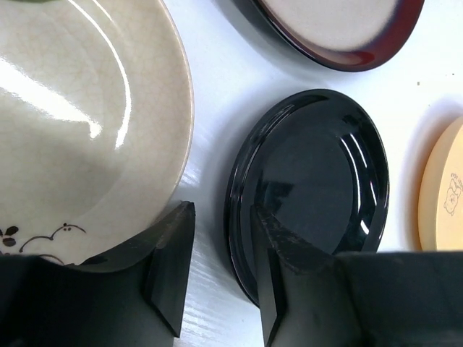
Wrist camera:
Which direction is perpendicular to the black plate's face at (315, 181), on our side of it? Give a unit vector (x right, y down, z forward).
(0.48, 0.13, -0.87)
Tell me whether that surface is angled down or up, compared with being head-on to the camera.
Down
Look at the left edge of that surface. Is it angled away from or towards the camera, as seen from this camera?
Towards
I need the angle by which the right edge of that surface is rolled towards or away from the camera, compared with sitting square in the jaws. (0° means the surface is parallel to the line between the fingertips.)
29 degrees away
